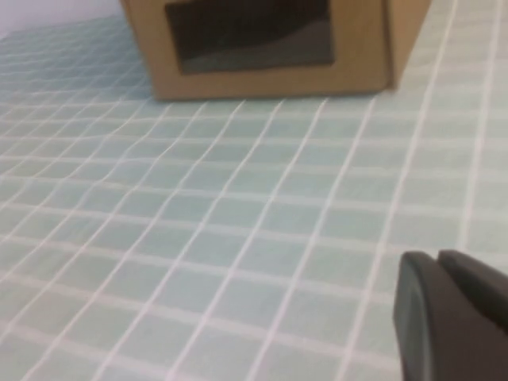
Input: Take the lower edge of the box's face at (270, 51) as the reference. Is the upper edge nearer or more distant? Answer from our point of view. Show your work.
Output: Normal (right, down, forward): [-0.41, 0.64, -0.65]
Result: nearer
